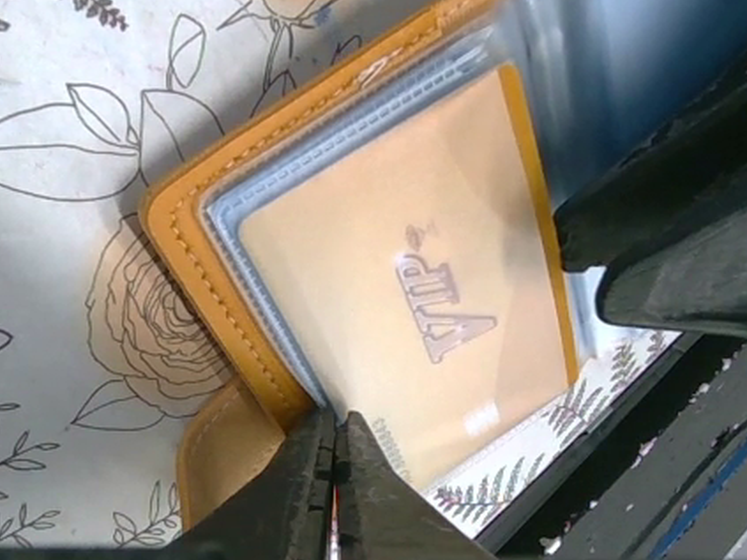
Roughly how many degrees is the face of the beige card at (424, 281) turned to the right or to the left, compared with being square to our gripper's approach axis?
To the right by 35°.
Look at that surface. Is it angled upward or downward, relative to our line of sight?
Downward.
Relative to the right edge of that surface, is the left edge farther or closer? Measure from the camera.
Closer.
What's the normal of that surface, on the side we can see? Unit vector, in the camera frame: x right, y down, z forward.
(0.57, 0.33, -0.75)
